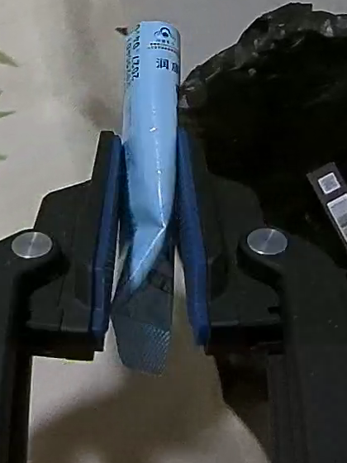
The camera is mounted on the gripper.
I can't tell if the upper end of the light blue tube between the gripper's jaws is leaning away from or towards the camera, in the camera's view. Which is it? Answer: away from the camera
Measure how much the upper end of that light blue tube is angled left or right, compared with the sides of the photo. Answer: right by 1°
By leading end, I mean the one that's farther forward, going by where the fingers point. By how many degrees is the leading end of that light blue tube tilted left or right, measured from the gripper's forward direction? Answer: right by 2°
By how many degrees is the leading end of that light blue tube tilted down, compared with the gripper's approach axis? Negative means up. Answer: -35
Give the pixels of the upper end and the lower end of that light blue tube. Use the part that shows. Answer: 151,22 and 144,372
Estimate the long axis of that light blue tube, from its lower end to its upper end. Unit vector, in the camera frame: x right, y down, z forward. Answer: [-0.01, -0.96, 0.27]
